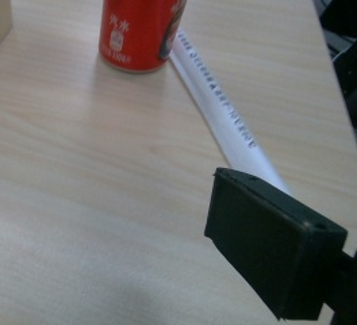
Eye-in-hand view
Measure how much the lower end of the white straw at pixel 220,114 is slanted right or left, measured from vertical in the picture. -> 33 deg right
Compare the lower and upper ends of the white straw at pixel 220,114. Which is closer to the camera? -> The lower end
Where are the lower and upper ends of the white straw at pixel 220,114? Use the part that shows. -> 274,198 and 170,35
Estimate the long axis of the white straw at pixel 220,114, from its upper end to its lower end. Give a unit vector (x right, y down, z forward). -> x=0.37, y=0.82, z=-0.45
